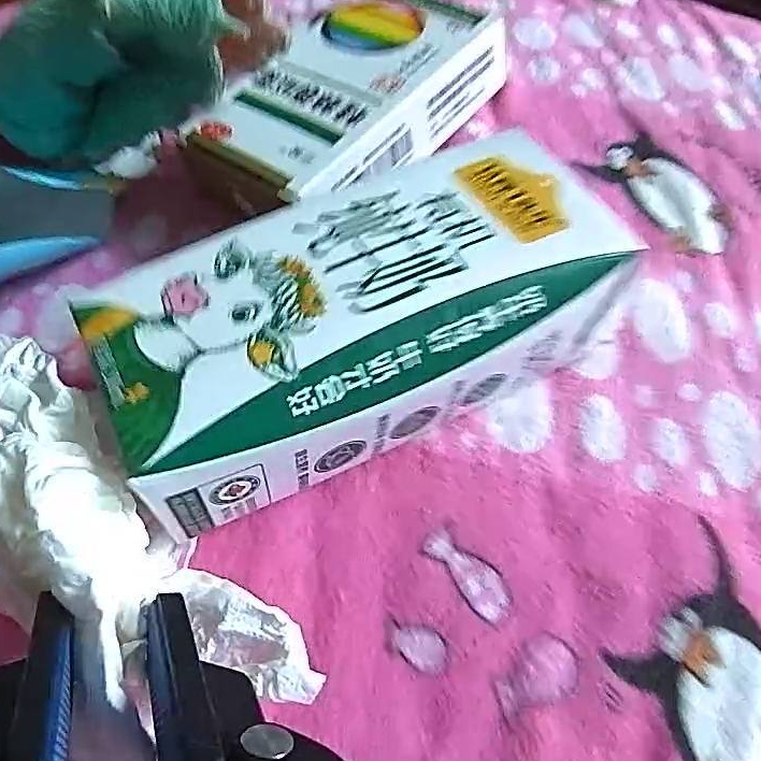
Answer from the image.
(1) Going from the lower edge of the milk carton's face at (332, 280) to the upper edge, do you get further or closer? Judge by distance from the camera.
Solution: further
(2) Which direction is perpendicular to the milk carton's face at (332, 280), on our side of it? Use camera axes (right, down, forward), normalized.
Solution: [0.04, -0.55, -0.84]
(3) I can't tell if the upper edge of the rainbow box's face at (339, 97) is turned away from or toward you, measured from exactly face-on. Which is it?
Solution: away
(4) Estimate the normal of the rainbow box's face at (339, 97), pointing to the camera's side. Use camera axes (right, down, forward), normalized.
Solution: [-0.06, -0.45, -0.89]
